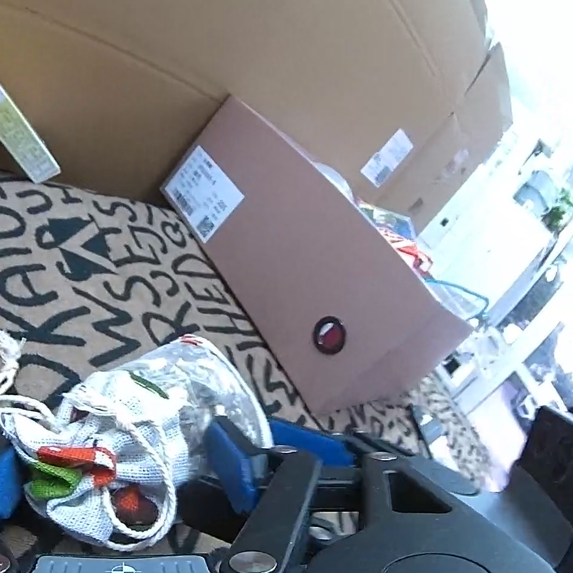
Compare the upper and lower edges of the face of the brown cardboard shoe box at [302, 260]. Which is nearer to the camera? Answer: lower
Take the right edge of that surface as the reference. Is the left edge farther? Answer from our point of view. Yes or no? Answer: yes
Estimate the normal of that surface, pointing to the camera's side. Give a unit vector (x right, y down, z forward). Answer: x=-0.50, y=-0.13, z=-0.86
